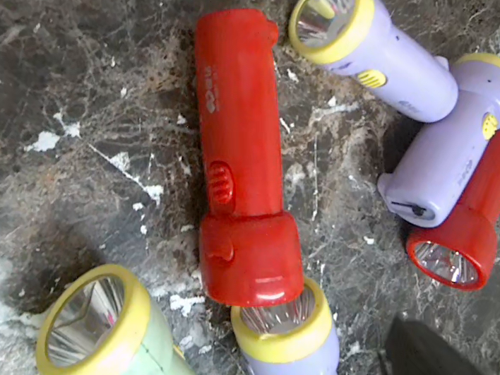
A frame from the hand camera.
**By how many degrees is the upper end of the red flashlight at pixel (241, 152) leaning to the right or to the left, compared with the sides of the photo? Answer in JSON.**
{"direction": "left", "degrees": 4}

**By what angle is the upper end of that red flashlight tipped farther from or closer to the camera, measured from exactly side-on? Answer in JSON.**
{"direction": "closer", "degrees": 2}

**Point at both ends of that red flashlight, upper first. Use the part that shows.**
(230, 10) and (253, 307)

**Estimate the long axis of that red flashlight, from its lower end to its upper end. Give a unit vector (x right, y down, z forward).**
[-0.06, -0.99, -0.10]

